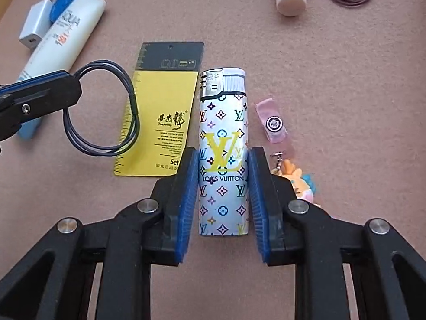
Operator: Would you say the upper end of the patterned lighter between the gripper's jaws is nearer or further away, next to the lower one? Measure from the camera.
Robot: Further away
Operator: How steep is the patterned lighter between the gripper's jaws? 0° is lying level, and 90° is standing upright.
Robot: 2 degrees
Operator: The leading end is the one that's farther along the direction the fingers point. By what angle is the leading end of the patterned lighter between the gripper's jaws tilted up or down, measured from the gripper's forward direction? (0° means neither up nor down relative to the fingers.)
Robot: Up by 54 degrees
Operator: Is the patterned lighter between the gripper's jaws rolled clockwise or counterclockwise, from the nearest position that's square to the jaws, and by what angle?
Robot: Clockwise by 1 degree
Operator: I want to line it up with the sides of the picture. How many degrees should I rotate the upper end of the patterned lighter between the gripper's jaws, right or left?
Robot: Turn it left by 1 degree
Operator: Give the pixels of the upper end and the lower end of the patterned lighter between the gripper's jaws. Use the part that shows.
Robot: [223, 68] and [221, 235]
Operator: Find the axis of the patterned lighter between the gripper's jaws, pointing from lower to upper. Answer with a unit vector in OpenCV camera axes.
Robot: x=0.02, y=-0.99, z=0.10
